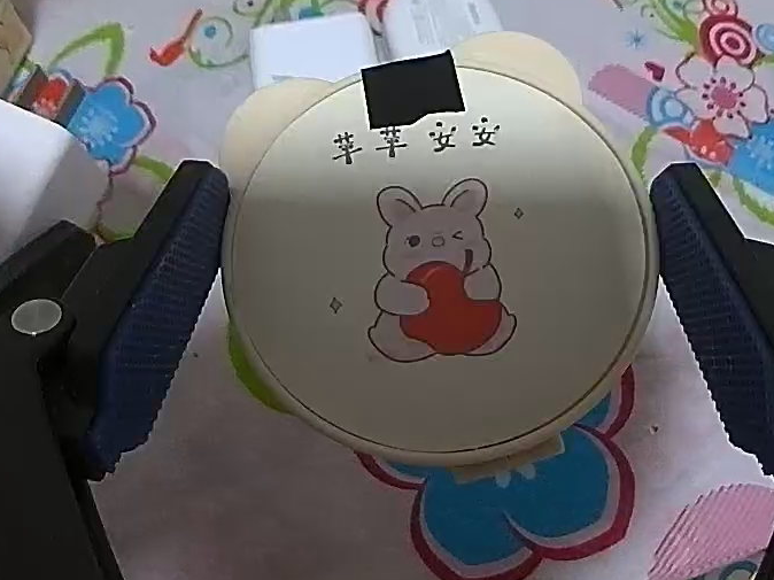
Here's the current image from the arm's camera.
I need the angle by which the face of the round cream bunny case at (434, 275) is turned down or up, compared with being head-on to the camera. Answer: up by 14 degrees
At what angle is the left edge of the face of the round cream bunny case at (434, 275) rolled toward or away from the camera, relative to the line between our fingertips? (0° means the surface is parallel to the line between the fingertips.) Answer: away by 4 degrees
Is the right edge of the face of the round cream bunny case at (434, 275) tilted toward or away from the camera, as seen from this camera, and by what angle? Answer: toward by 5 degrees
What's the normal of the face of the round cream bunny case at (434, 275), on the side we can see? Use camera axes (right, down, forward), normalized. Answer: [-0.14, -0.22, -0.97]
